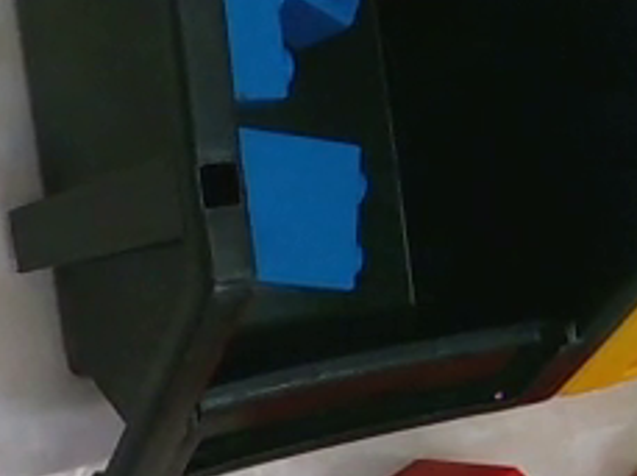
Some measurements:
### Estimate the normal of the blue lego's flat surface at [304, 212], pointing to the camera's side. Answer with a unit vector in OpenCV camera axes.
(0.60, -0.11, -0.79)

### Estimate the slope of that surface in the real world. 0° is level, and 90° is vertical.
1 degree.

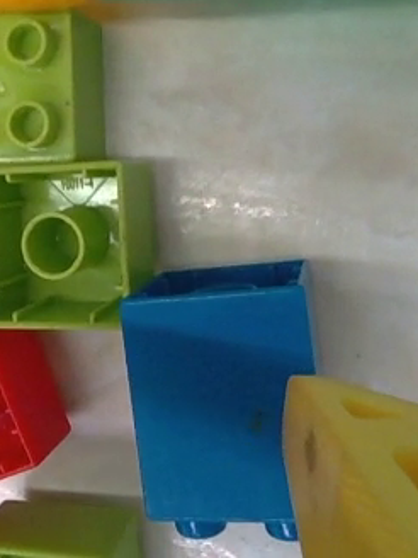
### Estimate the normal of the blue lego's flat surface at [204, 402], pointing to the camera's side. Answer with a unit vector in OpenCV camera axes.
(-0.16, 0.24, -0.96)

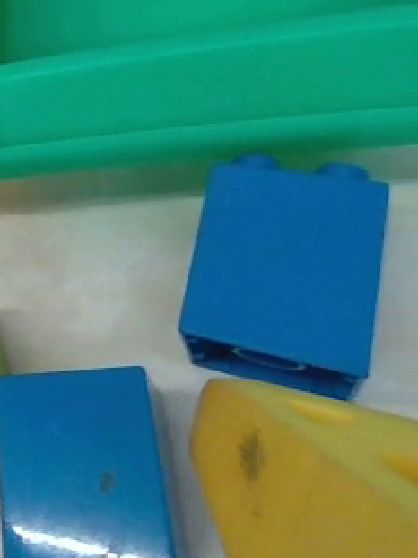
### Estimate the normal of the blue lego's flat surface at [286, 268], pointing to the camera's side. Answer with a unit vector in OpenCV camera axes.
(-0.04, -0.28, -0.96)

